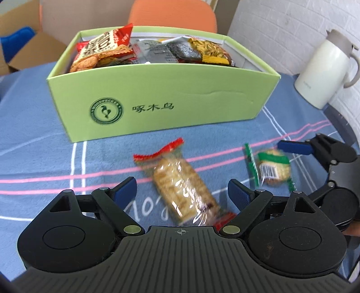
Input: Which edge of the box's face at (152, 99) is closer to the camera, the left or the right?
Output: The left edge
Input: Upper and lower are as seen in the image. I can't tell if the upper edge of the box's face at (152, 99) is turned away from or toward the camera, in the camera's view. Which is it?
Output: Toward the camera
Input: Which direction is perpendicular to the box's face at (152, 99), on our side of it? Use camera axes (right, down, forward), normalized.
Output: (0.32, 0.79, -0.53)
